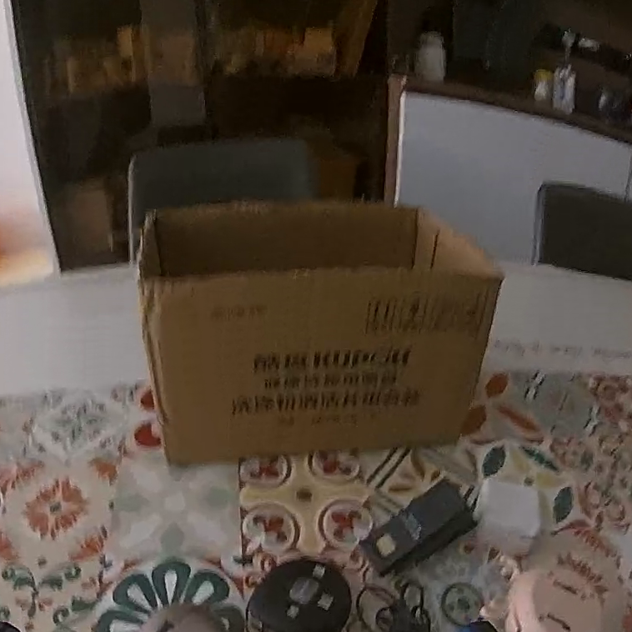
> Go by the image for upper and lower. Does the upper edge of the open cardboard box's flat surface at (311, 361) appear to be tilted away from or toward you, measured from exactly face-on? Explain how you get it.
Normal (right, down, forward): x=0.19, y=0.50, z=-0.84
Result: Toward me.
